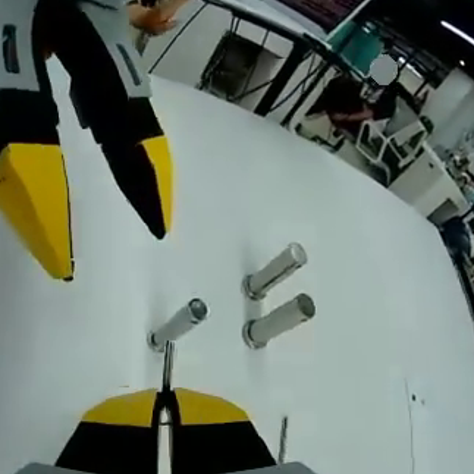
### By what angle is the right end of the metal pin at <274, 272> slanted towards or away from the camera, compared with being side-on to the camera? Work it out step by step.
Ends: right <303, 249>; left <245, 294>
Axis, left to right (right, down, forward): (0.54, -0.55, -0.64)
Result: 39° towards

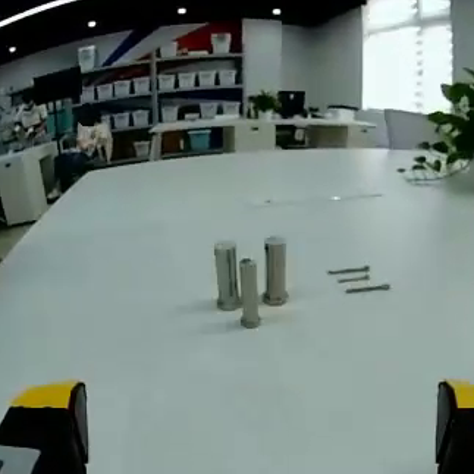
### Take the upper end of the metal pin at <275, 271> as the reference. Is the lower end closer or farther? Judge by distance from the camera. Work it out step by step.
Ends: lower <275, 305>; upper <275, 236>
Axis, upper to lower (right, down, forward): (0.06, 0.92, 0.39)
Result: Farther

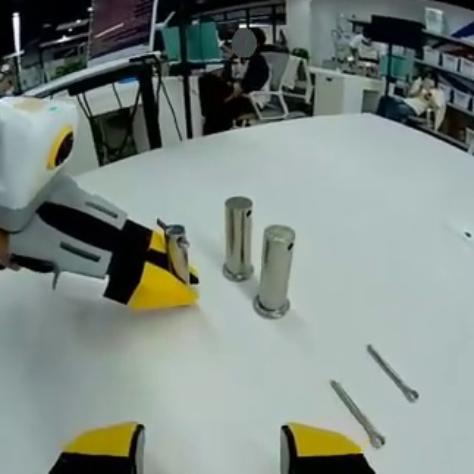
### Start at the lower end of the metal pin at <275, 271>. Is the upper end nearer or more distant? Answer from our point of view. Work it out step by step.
Ends: upper <281, 225>; lower <268, 318>
Axis, lower to upper (right, down, forward): (0.02, -0.83, -0.56)
Result: Nearer

